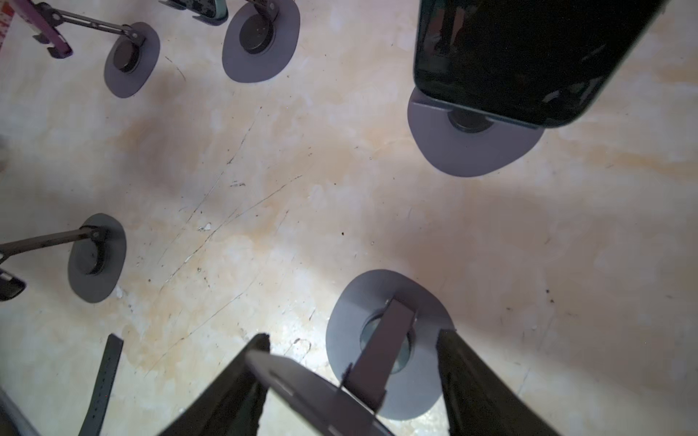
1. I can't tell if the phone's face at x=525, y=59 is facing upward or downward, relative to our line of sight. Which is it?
Downward
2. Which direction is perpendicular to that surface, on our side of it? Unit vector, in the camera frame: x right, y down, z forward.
x=-0.52, y=0.75, z=-0.42
